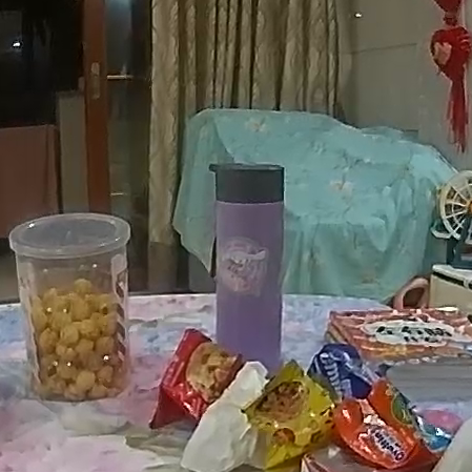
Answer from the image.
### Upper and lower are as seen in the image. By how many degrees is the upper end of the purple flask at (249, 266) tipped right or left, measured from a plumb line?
1° left

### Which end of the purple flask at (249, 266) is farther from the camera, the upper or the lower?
the lower end

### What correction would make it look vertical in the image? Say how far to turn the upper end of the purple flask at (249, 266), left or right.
0°

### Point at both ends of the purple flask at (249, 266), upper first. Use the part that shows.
(249, 163) and (248, 370)

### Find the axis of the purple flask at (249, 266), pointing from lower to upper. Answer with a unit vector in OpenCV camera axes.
(0.00, -0.99, -0.14)

